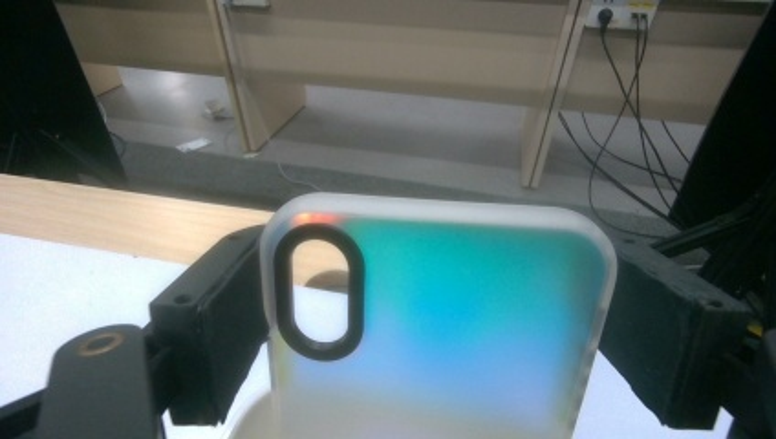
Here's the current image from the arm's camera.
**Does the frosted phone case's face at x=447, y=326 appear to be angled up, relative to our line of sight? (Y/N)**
N

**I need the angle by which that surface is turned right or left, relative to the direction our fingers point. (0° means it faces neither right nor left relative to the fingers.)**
left by 2°

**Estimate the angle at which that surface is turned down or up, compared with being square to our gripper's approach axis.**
down by 2°

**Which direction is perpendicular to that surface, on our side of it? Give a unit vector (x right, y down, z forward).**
x=-0.04, y=0.35, z=-0.94

